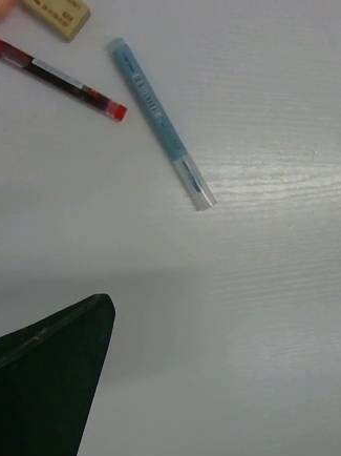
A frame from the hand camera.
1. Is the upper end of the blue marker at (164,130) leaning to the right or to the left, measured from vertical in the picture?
To the left
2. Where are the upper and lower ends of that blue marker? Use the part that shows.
(113,40) and (209,207)
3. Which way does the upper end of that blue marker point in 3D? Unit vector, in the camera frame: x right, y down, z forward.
x=-0.51, y=-0.84, z=-0.15
